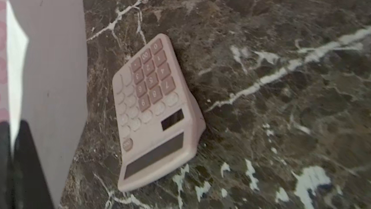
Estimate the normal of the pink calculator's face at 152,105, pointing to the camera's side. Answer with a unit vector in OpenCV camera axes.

x=-0.71, y=-0.22, z=-0.67

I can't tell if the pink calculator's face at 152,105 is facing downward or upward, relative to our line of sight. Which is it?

Upward

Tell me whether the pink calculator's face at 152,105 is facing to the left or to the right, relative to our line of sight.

To the left

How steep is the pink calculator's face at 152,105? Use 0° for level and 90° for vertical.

8 degrees

